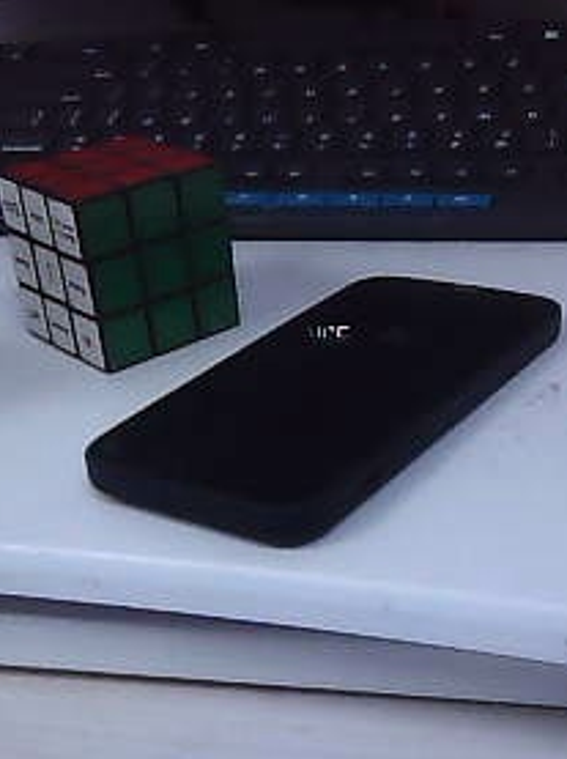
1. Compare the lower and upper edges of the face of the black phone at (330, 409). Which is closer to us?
The lower edge
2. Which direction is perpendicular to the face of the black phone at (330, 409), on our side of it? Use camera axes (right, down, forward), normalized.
(-0.08, -0.91, -0.41)
